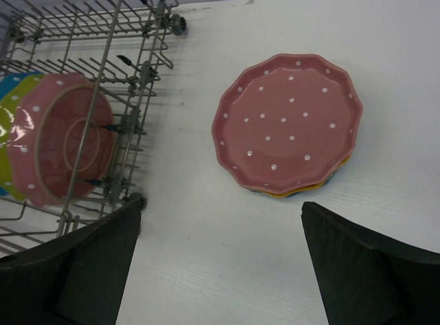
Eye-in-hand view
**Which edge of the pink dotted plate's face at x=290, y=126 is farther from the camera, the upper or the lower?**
Upper

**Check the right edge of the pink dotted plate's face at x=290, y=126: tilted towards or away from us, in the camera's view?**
Towards

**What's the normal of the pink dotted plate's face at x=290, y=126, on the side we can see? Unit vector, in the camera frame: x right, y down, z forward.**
x=-0.44, y=-0.26, z=-0.86

